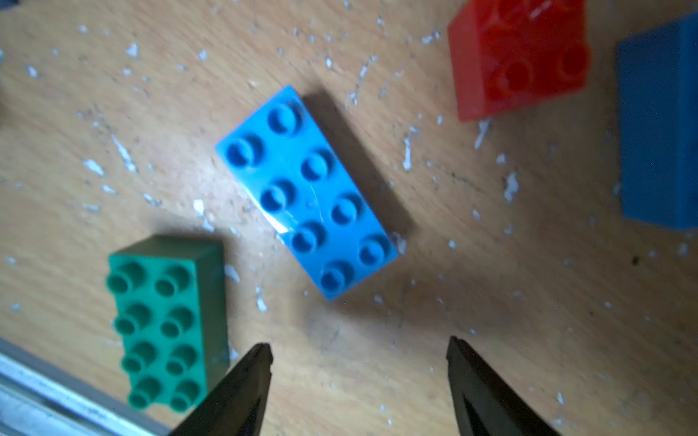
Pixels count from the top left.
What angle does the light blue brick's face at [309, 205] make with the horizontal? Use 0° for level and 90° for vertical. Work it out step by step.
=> Normal (right, down, forward): [0.04, 0.28, -0.96]
Up: [-0.02, 0.25, -0.97]
Result: 4 deg
